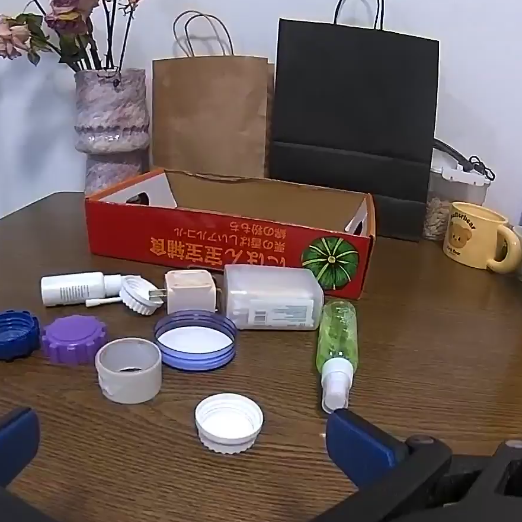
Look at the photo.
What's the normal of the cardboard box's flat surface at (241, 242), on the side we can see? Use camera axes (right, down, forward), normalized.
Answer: (-0.22, 0.38, -0.90)
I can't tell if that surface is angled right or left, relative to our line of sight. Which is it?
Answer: left
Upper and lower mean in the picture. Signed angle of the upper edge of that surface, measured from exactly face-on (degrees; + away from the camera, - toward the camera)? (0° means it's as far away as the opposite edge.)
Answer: -21
